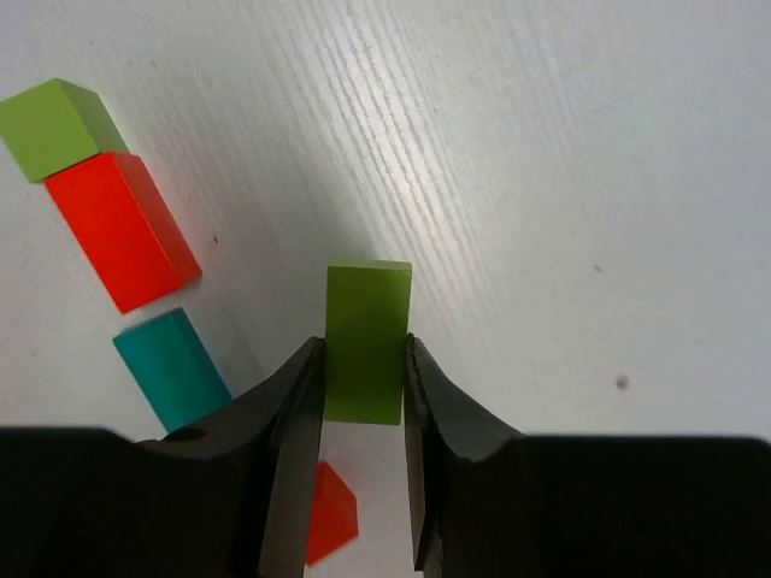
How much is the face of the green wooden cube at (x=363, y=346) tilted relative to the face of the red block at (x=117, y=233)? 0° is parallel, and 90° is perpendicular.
4 deg.
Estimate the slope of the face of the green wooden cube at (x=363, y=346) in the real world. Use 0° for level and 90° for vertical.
4 deg.
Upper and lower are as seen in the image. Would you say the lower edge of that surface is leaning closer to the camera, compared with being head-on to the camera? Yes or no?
No.
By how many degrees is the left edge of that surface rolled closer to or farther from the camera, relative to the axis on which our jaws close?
Closer by 2 deg.
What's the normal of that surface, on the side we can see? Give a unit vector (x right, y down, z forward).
[0.04, 0.18, -0.98]
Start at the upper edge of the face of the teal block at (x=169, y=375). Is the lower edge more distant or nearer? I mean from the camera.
More distant.
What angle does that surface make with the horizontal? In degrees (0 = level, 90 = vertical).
2 deg.
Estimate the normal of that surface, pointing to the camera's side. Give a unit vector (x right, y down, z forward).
[0.06, 0.20, -0.98]
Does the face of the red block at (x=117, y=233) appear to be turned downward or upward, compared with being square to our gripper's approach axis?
Up.
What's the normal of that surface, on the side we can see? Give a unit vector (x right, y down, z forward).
[0.10, 0.21, -0.97]
